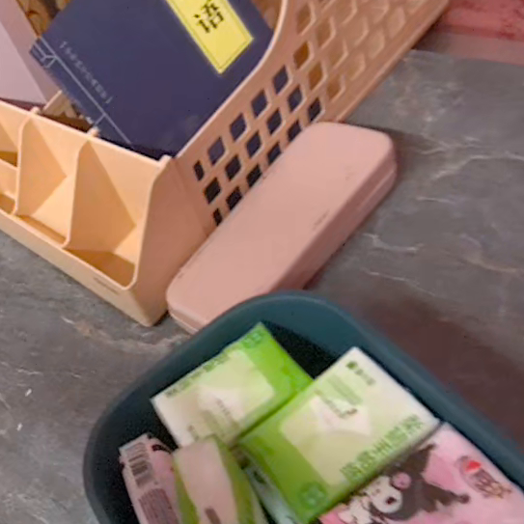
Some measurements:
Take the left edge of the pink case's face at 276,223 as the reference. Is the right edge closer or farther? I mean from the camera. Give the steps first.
Normal (right, down, forward): [-0.26, -0.65, -0.72]
Result: closer
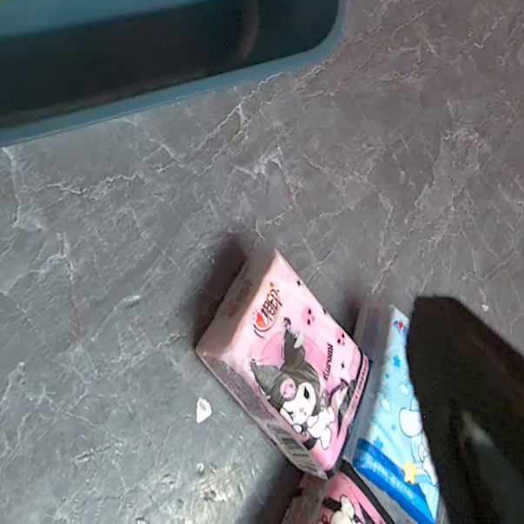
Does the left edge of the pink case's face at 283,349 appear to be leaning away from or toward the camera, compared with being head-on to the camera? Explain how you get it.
Normal (right, down, forward): [0.60, -0.08, -0.79]
Result: toward
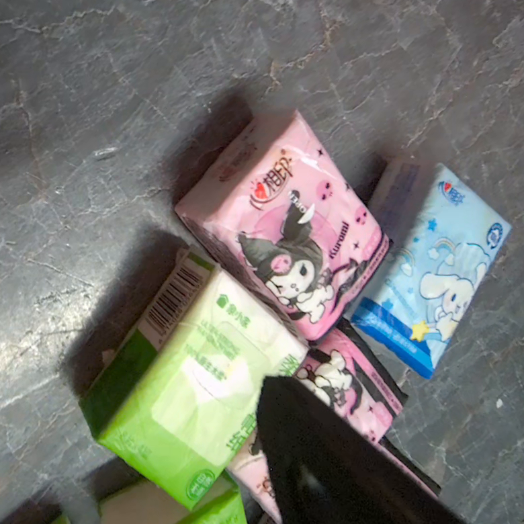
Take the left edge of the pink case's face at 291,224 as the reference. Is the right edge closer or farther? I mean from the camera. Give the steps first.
Normal (right, down, forward): [0.59, 0.27, -0.76]
Result: farther
